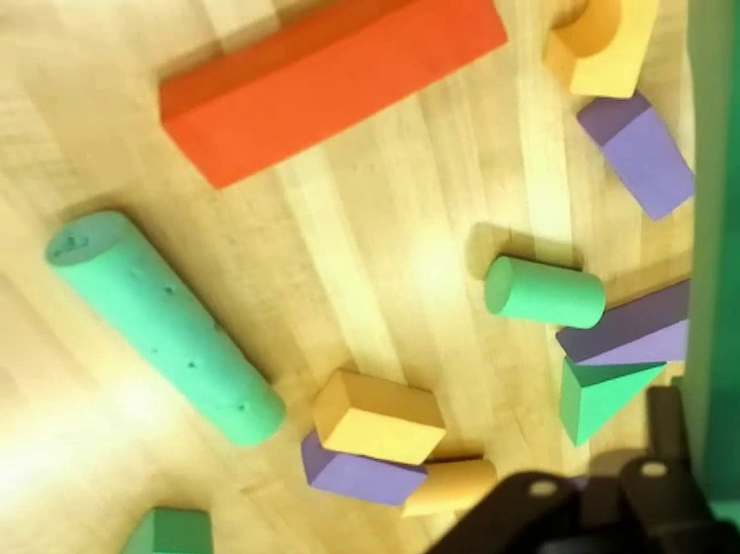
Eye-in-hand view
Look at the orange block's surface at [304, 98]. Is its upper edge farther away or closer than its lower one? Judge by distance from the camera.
Closer.

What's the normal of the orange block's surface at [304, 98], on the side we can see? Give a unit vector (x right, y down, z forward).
[0.14, 0.58, -0.80]

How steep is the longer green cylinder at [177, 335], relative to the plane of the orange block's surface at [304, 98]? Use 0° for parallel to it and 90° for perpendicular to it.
3°.

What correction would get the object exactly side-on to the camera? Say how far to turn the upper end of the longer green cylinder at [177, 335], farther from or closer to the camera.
Turn it 37° farther from the camera.

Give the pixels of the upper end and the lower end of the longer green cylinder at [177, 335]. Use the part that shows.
[70, 222] and [270, 435]

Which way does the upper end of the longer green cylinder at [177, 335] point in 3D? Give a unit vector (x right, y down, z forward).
[-0.36, -0.69, -0.63]

